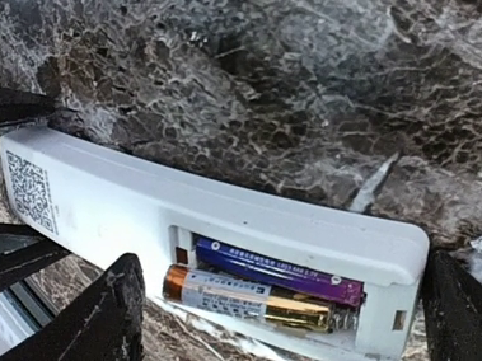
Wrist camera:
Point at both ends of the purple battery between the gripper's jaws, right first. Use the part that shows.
x=363, y=295 and x=194, y=247
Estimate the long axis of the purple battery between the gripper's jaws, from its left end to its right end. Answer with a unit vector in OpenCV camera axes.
(0.88, 0.21, -0.43)
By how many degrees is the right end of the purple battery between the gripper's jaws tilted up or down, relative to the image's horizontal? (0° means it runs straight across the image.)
16 degrees down
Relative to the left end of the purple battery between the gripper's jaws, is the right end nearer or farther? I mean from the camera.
nearer
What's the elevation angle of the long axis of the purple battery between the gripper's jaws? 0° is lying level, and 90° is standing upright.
2 degrees
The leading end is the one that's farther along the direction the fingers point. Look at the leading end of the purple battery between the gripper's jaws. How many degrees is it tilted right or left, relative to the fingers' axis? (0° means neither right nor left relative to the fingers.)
67 degrees left
